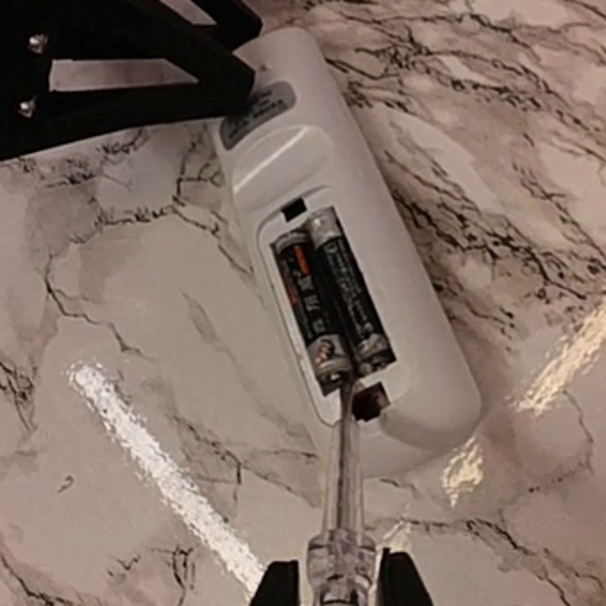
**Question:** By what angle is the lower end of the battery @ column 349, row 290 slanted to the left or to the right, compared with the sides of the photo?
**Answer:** to the right by 21°

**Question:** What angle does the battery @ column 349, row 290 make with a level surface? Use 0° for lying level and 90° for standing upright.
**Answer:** 1°

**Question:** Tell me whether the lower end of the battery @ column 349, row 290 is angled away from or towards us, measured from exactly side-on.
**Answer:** towards us

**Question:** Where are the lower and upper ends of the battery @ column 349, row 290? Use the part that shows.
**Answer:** column 379, row 369 and column 319, row 211

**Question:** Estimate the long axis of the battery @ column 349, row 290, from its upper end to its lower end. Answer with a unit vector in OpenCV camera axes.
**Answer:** (0.31, 0.89, -0.35)

